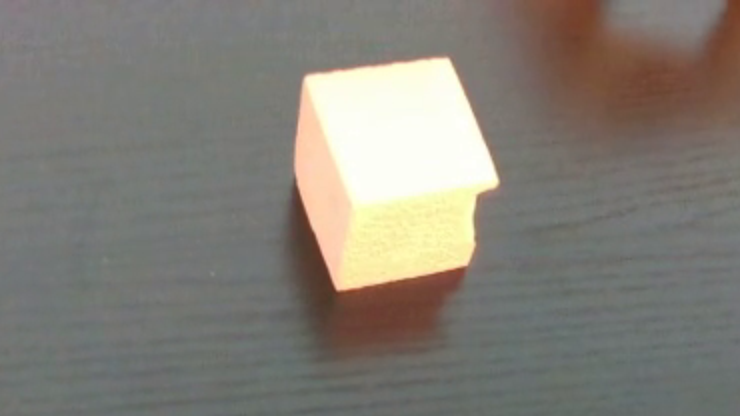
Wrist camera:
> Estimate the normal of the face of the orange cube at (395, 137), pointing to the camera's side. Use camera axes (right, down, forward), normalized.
x=0.12, y=-0.60, z=-0.79
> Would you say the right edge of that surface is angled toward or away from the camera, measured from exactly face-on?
Away from the camera.
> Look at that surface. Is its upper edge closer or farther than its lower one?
Farther.
